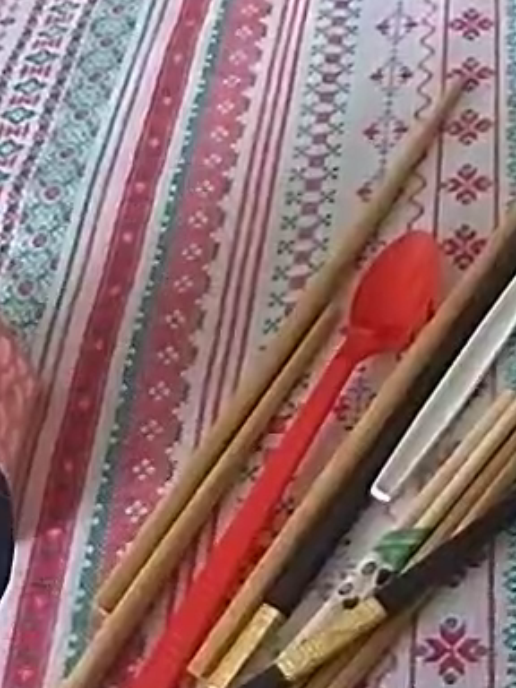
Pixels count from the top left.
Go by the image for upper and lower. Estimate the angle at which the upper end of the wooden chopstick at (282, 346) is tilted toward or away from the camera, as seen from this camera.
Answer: 25° away from the camera
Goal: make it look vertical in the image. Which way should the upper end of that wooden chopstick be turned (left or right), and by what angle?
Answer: Turn it 34° left
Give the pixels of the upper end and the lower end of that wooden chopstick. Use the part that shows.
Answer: (466, 75) and (102, 616)
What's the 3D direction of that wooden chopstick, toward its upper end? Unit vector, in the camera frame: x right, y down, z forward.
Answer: [0.53, -0.76, 0.38]
